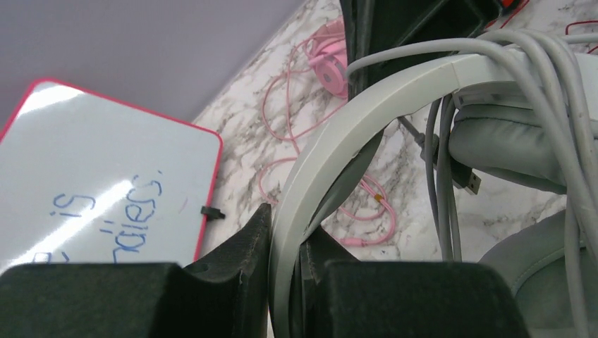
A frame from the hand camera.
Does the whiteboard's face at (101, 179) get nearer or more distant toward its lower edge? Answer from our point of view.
Nearer
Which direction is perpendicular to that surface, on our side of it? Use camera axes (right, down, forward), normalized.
(0.46, -0.36, -0.81)
